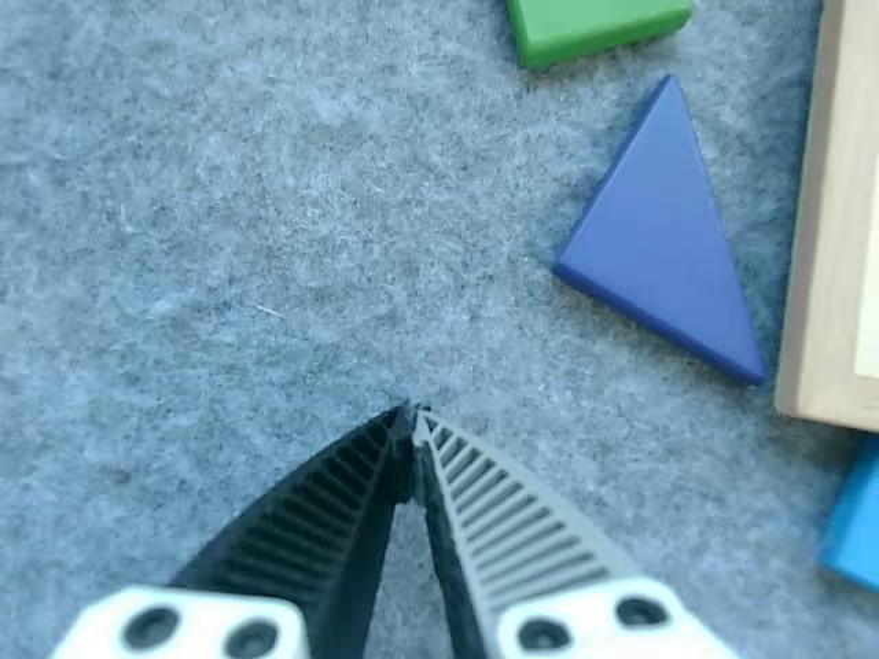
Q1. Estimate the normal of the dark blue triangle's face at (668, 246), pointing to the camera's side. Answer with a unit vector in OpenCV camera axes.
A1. x=-0.04, y=-0.06, z=-1.00

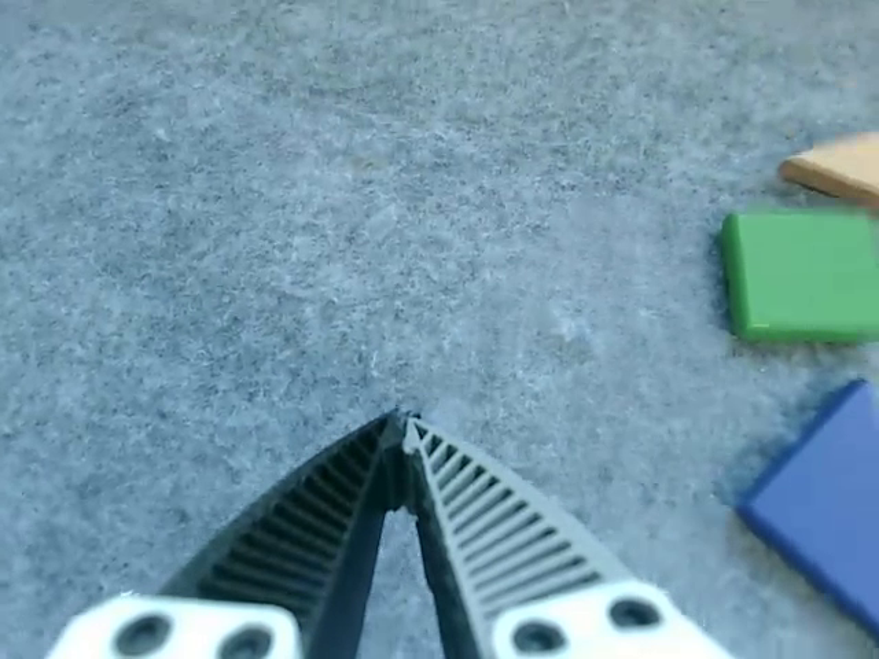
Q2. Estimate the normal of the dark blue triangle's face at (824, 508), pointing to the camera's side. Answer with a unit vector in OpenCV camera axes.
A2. x=-0.07, y=-0.35, z=-0.93

